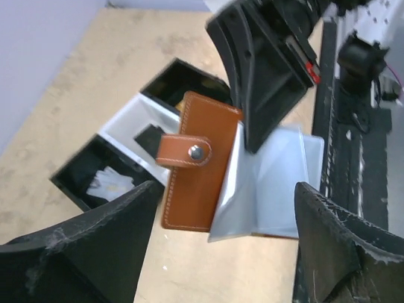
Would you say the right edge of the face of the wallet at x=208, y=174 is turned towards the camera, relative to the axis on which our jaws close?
Nope
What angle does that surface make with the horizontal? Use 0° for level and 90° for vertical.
48 degrees
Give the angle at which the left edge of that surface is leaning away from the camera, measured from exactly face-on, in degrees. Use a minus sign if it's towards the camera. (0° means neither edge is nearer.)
-27
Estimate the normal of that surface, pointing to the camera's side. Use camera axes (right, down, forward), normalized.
[0.44, 0.01, -0.90]
